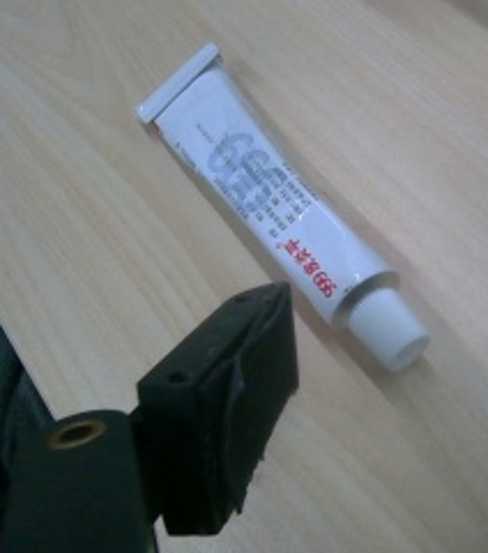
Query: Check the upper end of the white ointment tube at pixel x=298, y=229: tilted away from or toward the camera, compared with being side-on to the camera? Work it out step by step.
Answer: Ends: upper x=163, y=76; lower x=414, y=360
Axis, lower to upper (right, down, forward): [-0.46, -0.64, 0.61]
Result: away from the camera
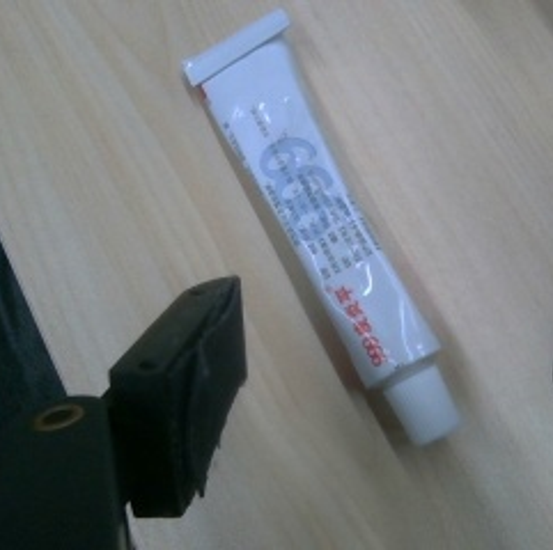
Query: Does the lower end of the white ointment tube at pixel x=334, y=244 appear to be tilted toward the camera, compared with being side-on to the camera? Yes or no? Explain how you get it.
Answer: Ends: lower x=436, y=439; upper x=225, y=37
Axis, upper to lower (right, down, forward): [0.40, 0.85, -0.33]
Result: yes
